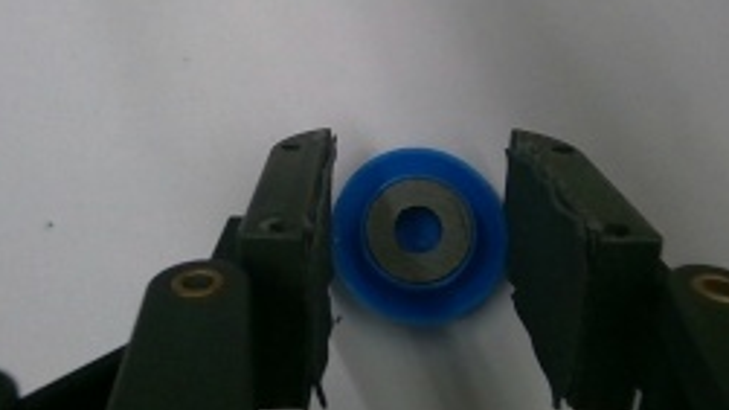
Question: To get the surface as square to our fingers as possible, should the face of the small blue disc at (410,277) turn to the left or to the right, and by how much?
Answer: turn it right by 3 degrees

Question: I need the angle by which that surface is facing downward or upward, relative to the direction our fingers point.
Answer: up by 31 degrees

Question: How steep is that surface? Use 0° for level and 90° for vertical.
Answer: 7 degrees

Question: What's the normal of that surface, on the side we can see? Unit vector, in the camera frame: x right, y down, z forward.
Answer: [-0.02, -0.12, -0.99]

